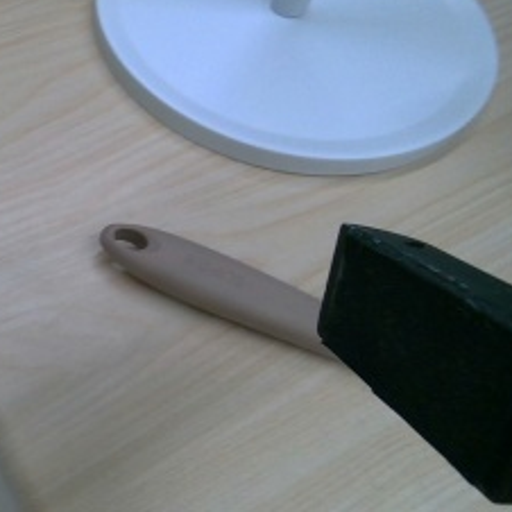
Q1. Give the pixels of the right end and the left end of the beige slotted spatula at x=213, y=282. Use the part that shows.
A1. x=344, y=342 and x=100, y=231

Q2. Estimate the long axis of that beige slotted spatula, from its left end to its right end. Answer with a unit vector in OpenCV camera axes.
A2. x=0.89, y=0.41, z=0.19

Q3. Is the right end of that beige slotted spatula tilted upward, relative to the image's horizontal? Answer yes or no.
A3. no

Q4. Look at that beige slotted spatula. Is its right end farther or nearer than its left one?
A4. farther

